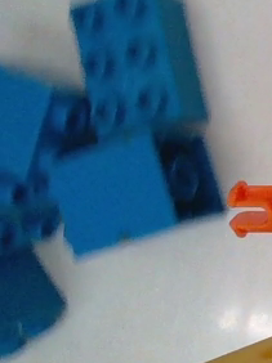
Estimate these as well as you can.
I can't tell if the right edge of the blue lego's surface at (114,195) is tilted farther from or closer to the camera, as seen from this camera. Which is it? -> Closer.
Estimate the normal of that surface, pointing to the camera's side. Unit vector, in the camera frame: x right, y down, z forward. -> (-0.60, 0.06, -0.80)
